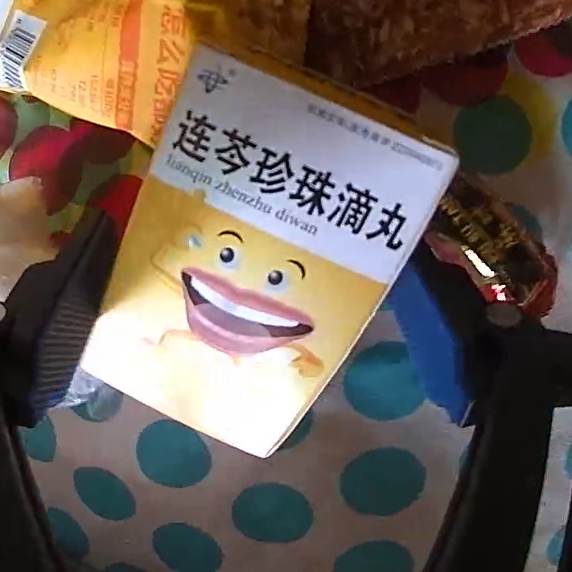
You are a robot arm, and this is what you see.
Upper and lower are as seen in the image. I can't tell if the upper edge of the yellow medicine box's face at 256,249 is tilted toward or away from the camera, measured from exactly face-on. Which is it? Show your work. Normal (right, down, forward): [-0.14, 0.44, -0.89]
Result: Toward
